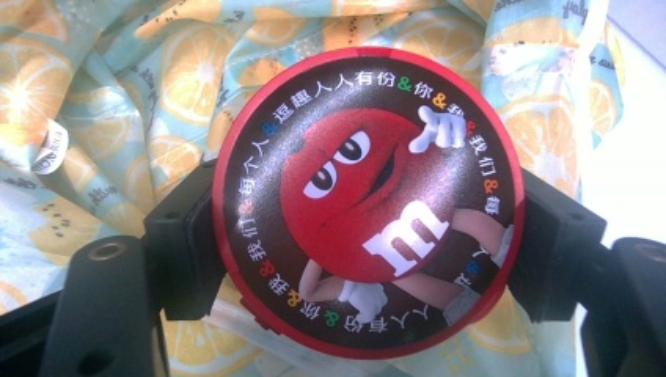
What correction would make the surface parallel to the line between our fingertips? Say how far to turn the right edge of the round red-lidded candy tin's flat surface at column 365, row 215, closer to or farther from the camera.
0°

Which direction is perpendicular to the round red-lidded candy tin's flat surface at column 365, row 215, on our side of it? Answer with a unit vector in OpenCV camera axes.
x=0.00, y=0.06, z=-1.00

